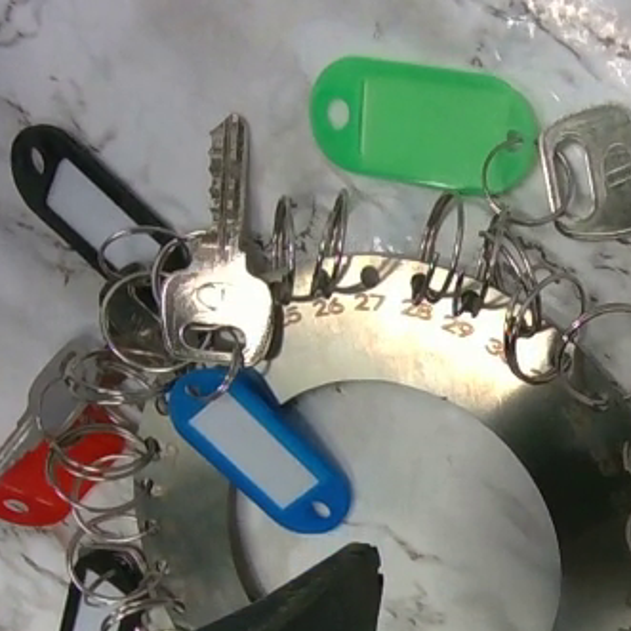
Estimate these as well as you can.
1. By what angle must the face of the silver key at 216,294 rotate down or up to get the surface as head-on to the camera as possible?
turn it down by 10°
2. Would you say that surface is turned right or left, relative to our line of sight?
left
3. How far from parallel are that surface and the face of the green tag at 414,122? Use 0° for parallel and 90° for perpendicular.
15°
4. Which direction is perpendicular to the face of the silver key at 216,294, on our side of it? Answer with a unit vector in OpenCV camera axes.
[-0.46, -0.13, -0.88]
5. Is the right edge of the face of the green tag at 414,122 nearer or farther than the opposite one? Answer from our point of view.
nearer
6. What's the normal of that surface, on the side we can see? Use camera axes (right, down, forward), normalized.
[-0.53, 0.11, -0.84]
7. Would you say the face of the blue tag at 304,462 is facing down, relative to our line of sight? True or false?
true
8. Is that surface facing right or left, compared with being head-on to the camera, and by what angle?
left by 22°
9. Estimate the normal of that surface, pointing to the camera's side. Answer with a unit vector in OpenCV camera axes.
[-0.34, 0.24, -0.91]
